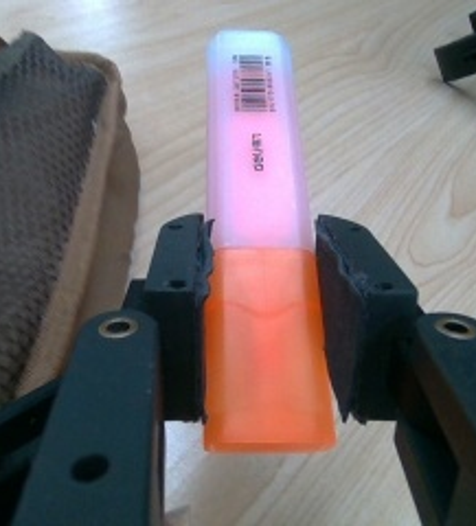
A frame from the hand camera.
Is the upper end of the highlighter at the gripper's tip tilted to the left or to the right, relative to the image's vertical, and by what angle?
3 degrees to the left
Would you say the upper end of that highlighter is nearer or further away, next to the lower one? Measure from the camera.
further away
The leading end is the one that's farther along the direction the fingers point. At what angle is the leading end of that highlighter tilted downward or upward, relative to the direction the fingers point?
44 degrees upward
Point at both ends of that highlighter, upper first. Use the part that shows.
[249, 29] and [270, 451]
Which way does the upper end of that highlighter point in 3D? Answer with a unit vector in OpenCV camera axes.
(-0.02, -0.88, 0.48)
